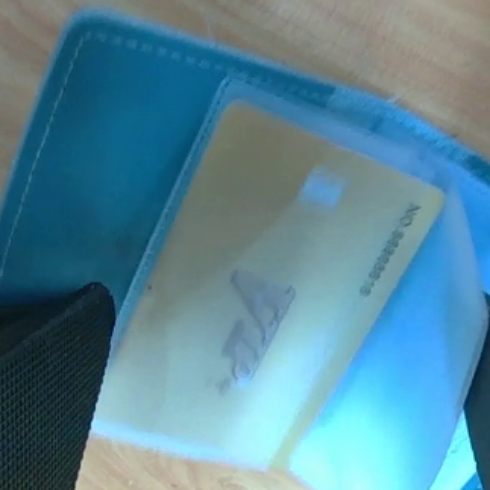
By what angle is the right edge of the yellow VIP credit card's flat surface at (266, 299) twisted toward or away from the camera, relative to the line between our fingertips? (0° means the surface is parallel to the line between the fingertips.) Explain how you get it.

Normal (right, down, forward): (0.01, 0.38, -0.92)
Line between the fingertips: (1.00, 0.00, -0.10)
Result: 6 degrees away from the camera.

